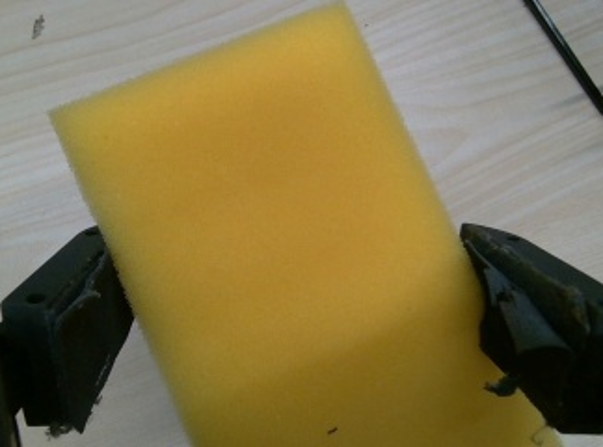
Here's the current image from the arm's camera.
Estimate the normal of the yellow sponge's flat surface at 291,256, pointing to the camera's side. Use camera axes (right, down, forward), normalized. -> x=0.19, y=-0.07, z=-0.98
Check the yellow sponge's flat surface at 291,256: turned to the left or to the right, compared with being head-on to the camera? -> Right.
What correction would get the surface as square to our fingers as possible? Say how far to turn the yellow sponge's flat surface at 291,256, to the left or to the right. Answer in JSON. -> {"turn": "left", "degrees": 5}
